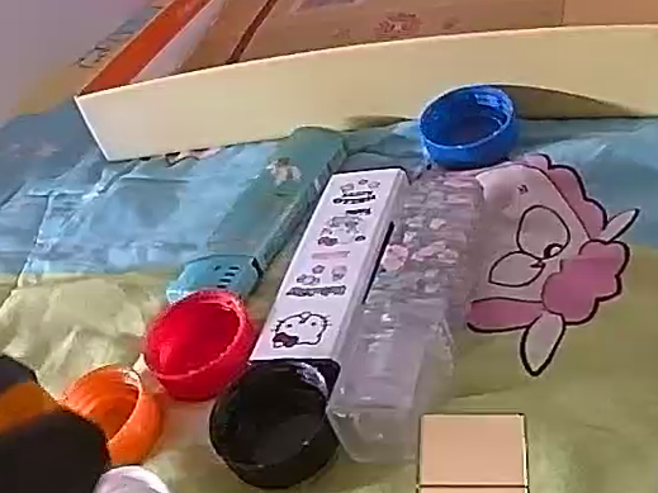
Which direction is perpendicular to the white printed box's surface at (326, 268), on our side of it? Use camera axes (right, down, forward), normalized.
[-0.32, -0.75, -0.59]

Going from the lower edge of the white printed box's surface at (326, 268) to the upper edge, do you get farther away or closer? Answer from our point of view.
Farther away

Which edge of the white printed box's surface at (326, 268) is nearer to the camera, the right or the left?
The right edge

